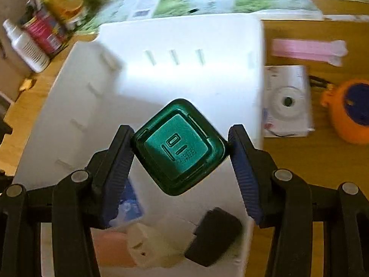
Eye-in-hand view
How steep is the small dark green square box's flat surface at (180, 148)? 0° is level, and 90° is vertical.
24 deg
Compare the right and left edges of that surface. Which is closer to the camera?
Right
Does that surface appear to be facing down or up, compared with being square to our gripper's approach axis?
Up
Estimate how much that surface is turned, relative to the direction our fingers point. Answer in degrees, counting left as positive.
14
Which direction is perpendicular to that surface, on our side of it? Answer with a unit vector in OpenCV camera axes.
[-0.20, 0.04, -0.98]
